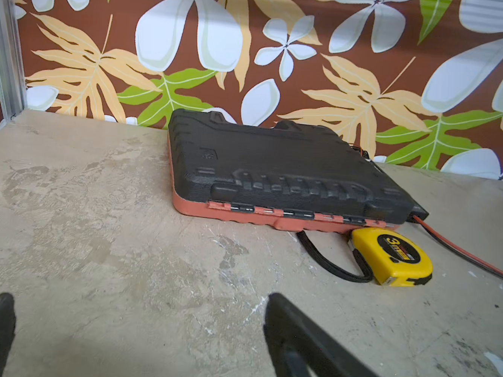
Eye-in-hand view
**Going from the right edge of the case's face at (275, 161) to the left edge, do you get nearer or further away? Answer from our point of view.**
nearer

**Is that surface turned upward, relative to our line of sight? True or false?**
true

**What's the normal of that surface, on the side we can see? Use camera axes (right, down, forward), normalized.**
[0.32, -0.78, -0.54]

